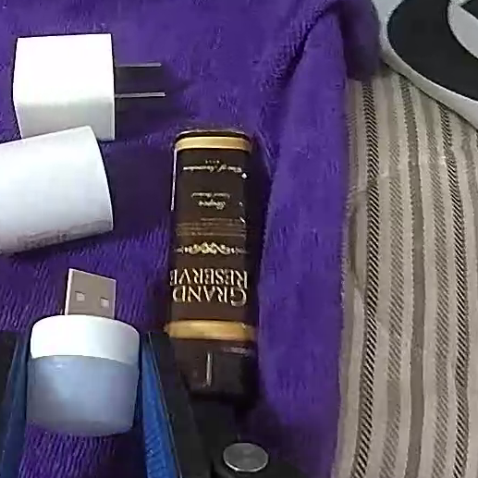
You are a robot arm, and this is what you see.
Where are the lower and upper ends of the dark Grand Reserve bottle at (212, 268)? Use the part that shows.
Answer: (208, 407) and (211, 130)
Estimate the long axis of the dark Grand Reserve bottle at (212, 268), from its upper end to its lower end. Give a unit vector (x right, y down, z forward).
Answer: x=0.02, y=0.88, z=-0.47
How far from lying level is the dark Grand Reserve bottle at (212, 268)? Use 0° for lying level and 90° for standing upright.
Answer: 1 degree
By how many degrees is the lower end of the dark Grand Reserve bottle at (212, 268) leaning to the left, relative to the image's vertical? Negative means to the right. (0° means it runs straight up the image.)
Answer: 1
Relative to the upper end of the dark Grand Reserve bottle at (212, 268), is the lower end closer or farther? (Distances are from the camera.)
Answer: closer
